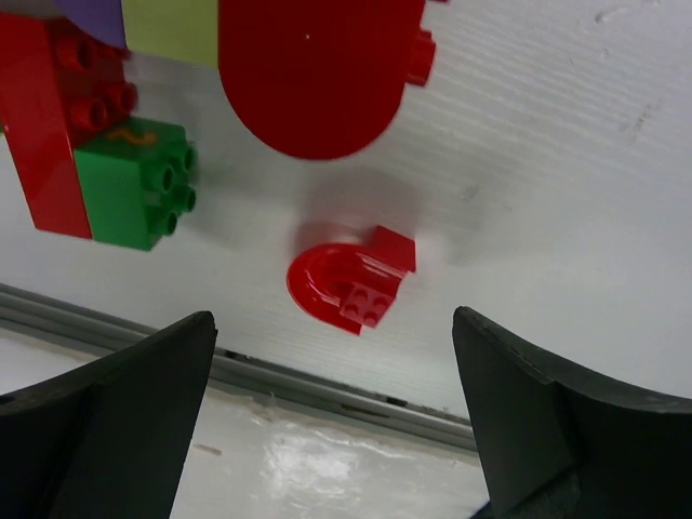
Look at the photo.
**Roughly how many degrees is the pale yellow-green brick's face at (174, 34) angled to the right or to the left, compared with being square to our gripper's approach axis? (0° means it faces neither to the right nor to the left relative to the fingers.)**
6° left.

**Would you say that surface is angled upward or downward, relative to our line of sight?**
Down.

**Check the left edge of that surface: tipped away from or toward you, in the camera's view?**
Away.

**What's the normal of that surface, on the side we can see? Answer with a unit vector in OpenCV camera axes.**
[-0.11, 0.57, -0.81]

